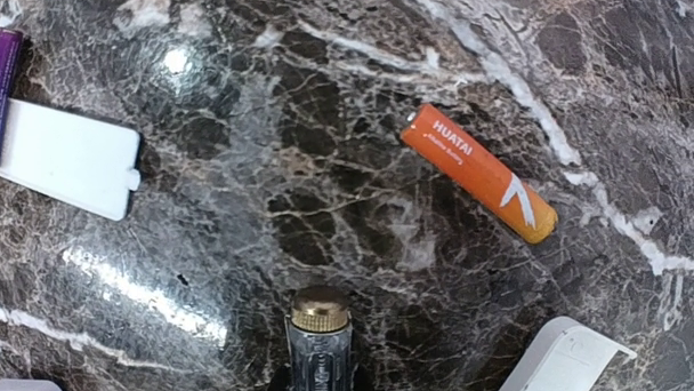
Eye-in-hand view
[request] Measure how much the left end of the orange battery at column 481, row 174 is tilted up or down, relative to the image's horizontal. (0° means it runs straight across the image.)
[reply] 40 deg up
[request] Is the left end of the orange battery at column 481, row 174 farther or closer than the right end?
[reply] Closer
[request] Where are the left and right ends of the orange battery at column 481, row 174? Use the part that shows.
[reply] column 410, row 117 and column 550, row 233
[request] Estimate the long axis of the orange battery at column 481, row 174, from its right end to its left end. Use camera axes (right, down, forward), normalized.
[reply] [-0.81, -0.58, -0.09]
